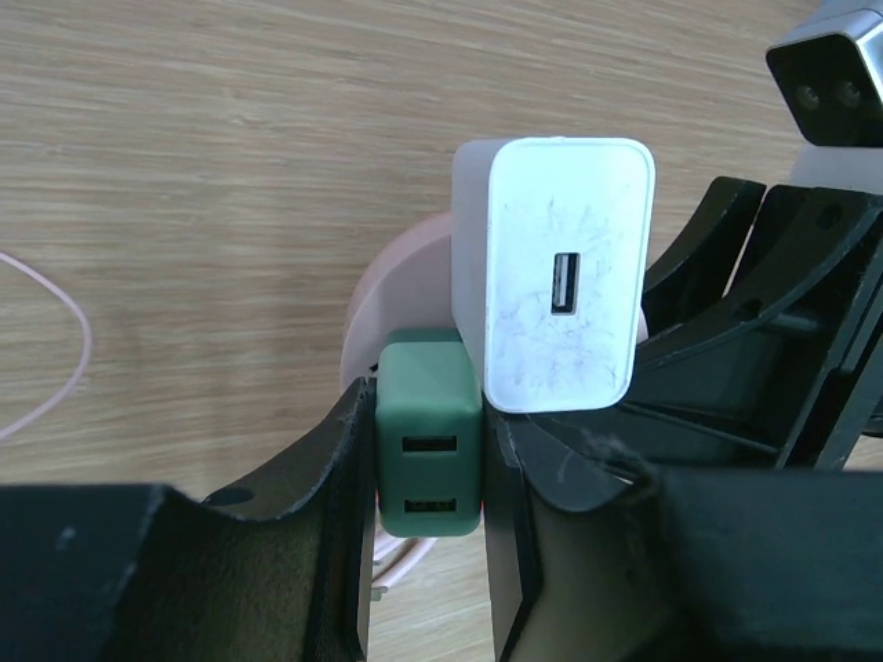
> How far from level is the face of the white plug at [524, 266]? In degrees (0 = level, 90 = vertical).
36°
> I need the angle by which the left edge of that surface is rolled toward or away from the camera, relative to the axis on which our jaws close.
Toward the camera by 2°
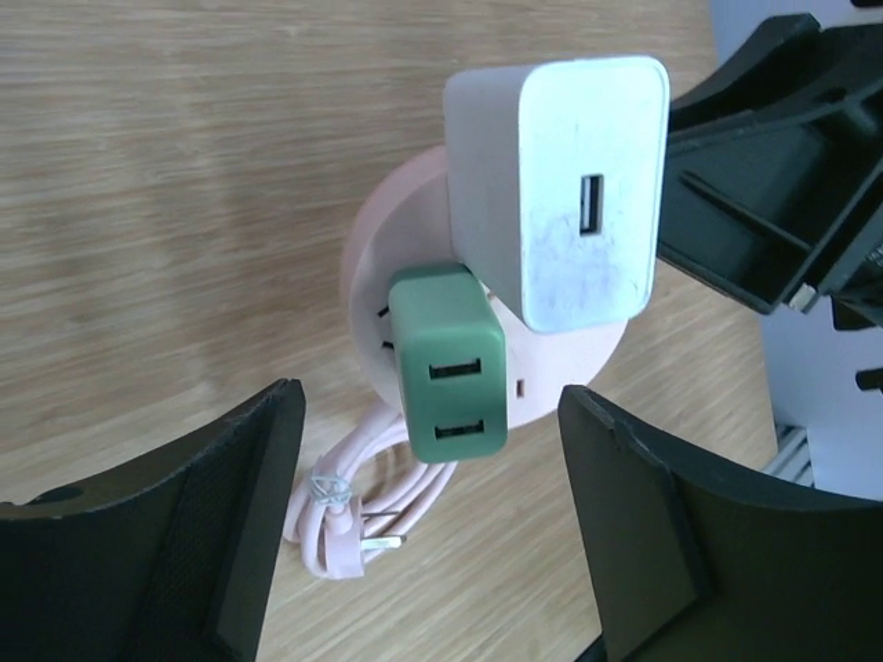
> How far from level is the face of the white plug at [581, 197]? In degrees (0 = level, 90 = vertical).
36°
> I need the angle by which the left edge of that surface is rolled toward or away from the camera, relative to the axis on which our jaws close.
Toward the camera by 7°
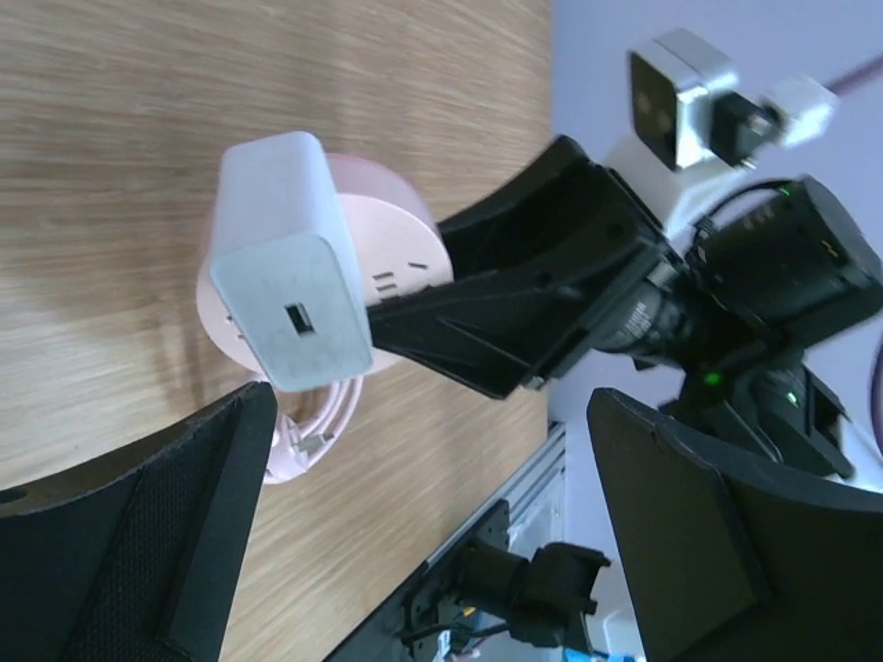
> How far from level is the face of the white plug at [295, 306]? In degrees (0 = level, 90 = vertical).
51°
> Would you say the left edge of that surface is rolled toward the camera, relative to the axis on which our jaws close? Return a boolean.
True
